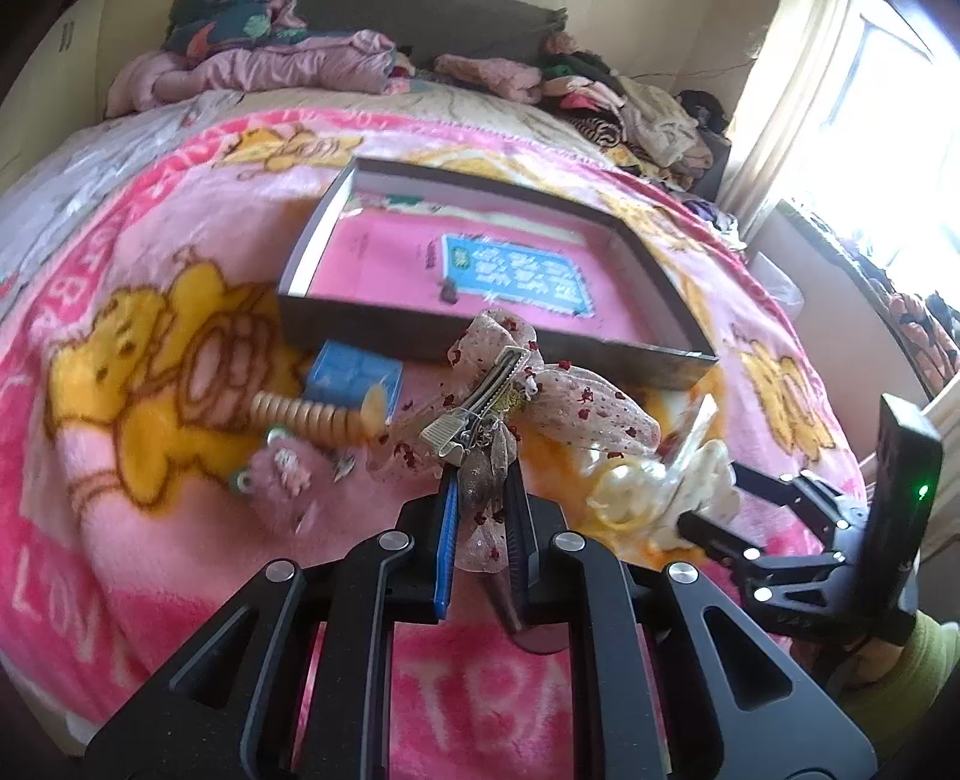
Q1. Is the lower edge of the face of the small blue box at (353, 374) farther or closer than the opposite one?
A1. closer

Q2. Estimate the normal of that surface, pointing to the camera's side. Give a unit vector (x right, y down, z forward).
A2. x=0.35, y=-0.56, z=-0.75

